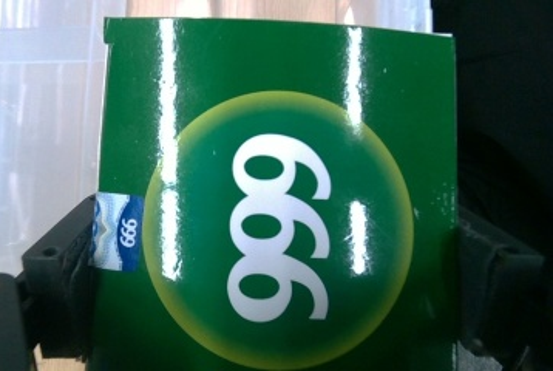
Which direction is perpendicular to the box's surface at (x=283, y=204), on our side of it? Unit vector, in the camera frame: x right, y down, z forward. (0.13, -0.05, -0.99)
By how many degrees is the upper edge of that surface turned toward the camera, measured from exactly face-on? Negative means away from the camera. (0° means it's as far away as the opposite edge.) 0
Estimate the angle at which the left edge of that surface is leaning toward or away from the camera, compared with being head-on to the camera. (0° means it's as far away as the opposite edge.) Toward by 9 deg.
